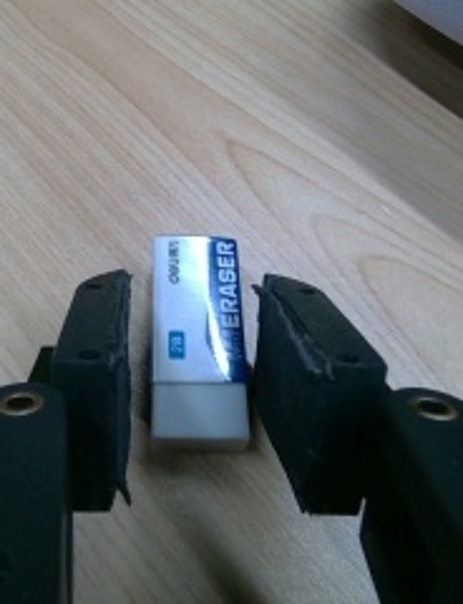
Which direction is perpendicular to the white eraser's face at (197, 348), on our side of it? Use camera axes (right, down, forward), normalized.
x=0.16, y=-0.44, z=-0.88

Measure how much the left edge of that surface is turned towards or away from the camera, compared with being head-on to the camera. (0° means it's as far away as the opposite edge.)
7 deg towards

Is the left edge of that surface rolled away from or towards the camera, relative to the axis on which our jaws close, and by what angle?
1 deg towards

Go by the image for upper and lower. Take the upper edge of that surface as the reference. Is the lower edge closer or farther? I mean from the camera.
closer

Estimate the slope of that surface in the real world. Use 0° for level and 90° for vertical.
5 deg

